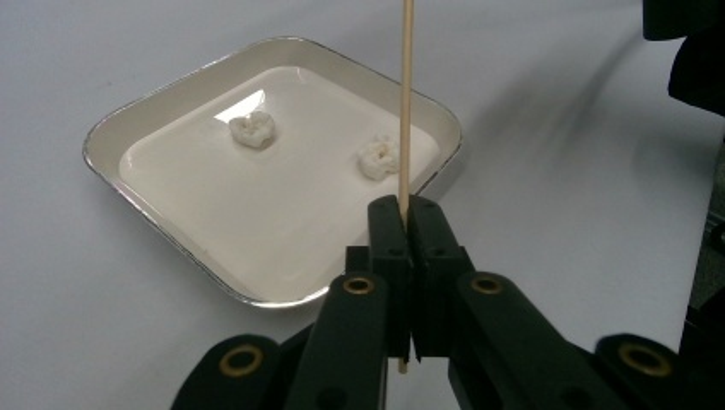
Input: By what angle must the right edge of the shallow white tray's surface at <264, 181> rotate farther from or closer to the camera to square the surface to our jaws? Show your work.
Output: Normal (right, down, forward): [0.07, -0.60, -0.79]
Line between the fingertips: [1.00, 0.00, 0.00]
Result: Turn it 4° closer to the camera
